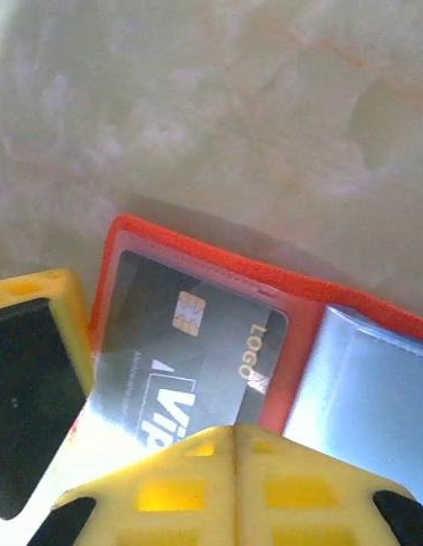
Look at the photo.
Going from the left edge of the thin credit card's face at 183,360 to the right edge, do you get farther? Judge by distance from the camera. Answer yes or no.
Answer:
No
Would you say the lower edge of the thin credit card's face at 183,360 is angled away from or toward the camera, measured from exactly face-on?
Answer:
Away
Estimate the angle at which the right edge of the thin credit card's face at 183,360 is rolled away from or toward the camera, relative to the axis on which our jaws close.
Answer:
26 degrees toward
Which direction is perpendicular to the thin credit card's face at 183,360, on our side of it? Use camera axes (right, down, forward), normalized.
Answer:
x=-0.48, y=0.15, z=-0.86
